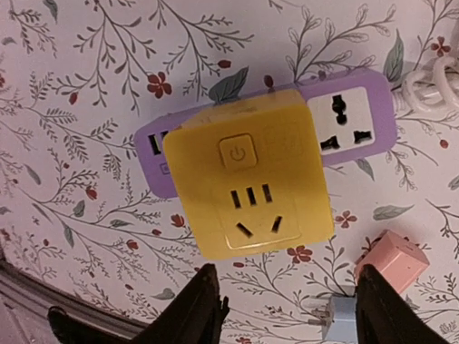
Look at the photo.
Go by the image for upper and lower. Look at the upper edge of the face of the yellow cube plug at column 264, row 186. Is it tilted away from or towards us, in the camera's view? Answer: Towards us
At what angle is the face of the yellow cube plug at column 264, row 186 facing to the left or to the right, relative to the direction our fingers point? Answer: 2° to the right
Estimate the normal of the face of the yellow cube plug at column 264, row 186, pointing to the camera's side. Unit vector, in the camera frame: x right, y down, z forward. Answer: (-0.15, 0.34, -0.93)
